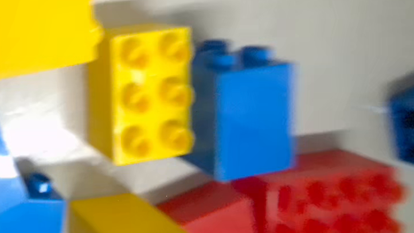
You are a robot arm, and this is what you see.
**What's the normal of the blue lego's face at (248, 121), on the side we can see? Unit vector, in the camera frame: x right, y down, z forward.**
[0.69, 0.26, -0.68]

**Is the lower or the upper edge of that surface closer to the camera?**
The upper edge

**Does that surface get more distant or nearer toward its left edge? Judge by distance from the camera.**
Nearer

